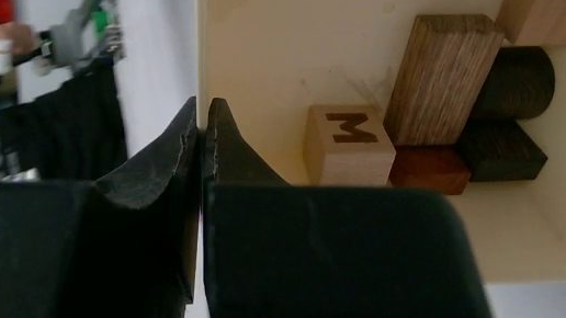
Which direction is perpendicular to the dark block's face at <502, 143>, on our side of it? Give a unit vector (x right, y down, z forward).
[0.06, -0.47, -0.88]

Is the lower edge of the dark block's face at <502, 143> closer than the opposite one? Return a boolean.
true

